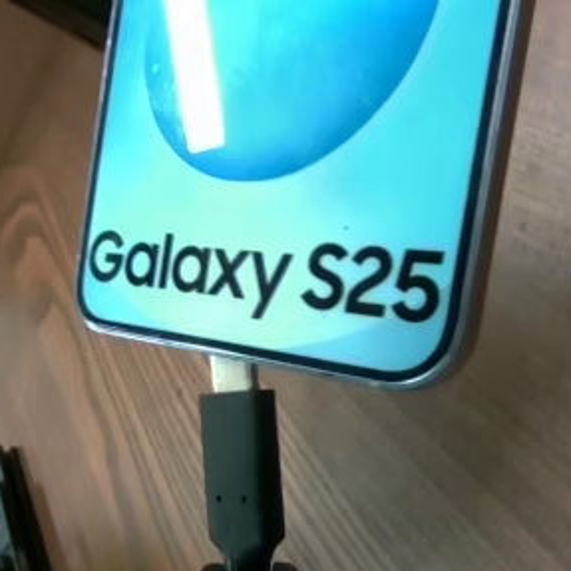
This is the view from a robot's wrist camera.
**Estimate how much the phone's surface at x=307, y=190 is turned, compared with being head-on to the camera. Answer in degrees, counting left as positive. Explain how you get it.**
Normal (right, down, forward): x=-0.52, y=-0.12, z=-0.85
Result: 31

